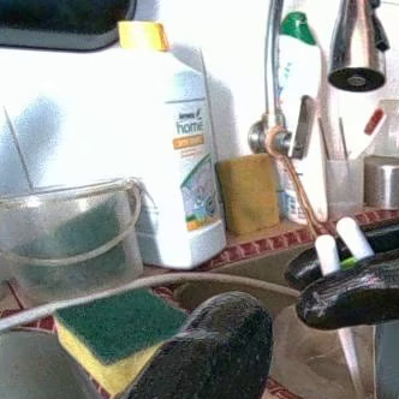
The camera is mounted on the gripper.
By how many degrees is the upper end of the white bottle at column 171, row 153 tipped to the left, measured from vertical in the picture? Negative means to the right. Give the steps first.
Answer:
Ends: upper column 154, row 22; lower column 185, row 269
Result: 7
